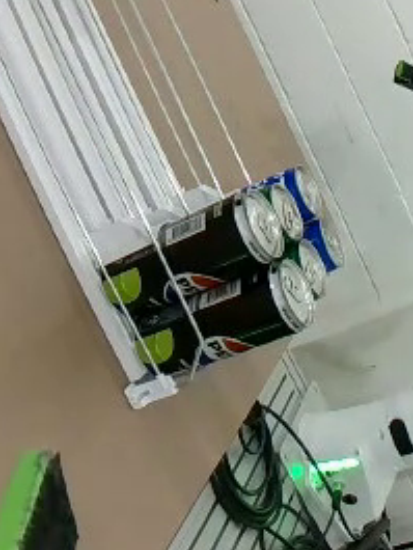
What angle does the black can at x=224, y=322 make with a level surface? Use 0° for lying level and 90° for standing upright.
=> 88°
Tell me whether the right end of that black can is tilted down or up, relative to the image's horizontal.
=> up
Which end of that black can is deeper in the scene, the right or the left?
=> left
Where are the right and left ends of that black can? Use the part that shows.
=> x=311, y=290 and x=137, y=354
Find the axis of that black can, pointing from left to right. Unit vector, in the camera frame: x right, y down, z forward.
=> x=0.84, y=-0.34, z=-0.43
